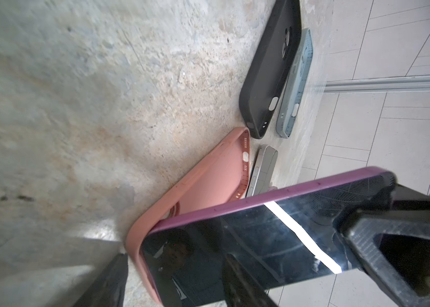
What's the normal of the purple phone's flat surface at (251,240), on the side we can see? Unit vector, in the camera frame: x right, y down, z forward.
x=0.28, y=0.25, z=-0.93

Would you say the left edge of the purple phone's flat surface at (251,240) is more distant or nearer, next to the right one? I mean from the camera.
nearer

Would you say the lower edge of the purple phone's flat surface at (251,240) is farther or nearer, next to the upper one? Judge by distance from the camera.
farther

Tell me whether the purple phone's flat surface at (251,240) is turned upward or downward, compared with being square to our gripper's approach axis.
upward

